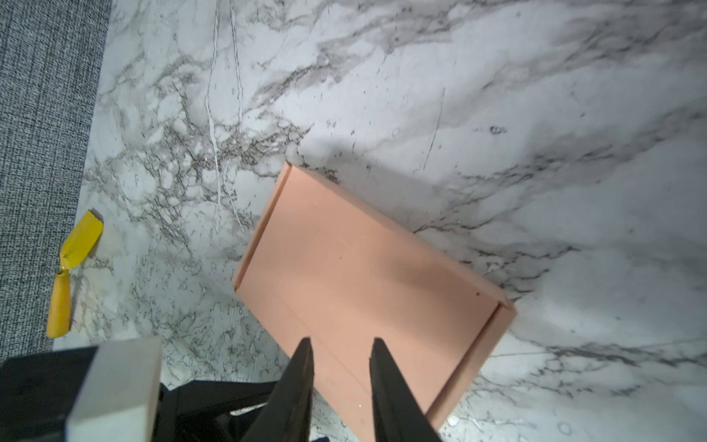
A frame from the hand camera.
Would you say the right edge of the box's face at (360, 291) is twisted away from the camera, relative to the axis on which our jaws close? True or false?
False
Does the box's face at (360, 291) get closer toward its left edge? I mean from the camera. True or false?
False
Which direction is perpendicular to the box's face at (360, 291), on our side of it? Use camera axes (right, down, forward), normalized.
[-0.42, -0.03, -0.91]
